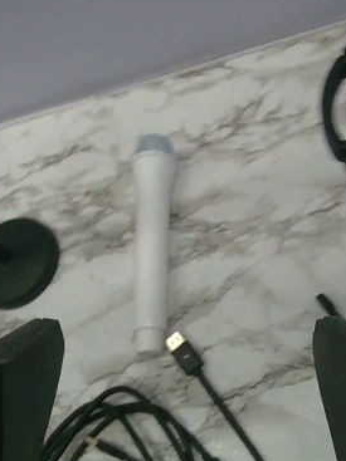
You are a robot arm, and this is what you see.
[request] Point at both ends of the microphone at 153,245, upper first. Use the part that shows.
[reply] 156,134 and 151,354
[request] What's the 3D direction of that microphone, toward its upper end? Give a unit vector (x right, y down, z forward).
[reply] (0.01, -0.92, 0.39)
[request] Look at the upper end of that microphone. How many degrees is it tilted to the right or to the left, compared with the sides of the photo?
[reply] 1 degree right
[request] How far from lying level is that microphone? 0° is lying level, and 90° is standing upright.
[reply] 5 degrees
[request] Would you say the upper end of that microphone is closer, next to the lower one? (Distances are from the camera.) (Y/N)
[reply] N
